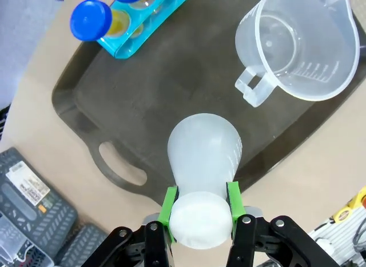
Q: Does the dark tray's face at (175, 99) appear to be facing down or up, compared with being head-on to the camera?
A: Down.
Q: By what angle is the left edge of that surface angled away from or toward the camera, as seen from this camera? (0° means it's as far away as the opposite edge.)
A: 7 degrees away from the camera.
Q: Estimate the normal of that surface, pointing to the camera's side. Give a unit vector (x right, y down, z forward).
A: (-0.08, 0.35, -0.93)
